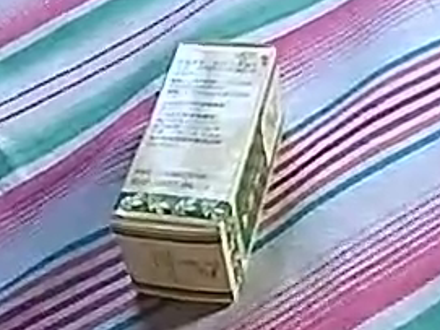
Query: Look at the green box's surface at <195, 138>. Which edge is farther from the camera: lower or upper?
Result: upper
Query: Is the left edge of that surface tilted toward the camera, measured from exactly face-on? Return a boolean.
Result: false
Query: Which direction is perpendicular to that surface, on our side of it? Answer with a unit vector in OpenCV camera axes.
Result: (-0.14, -0.70, -0.70)
